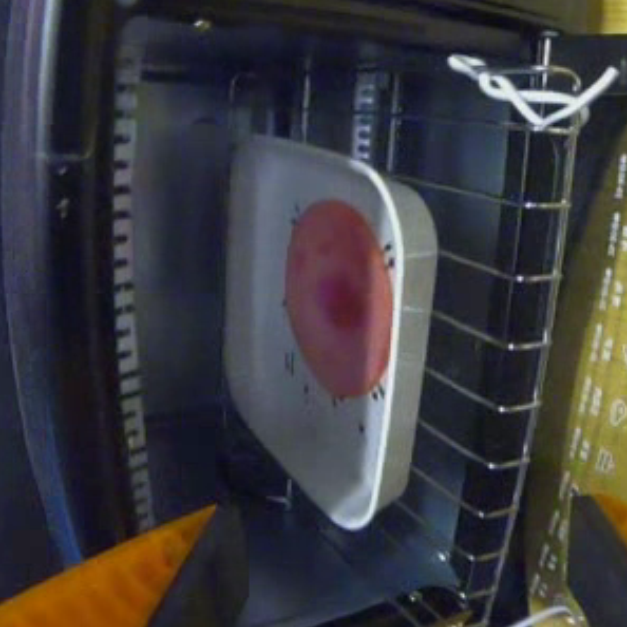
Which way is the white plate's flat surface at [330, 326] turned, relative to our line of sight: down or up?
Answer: down
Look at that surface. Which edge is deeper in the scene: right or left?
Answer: the left edge
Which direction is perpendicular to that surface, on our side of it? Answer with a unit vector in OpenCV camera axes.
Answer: [-0.89, 0.11, -0.44]
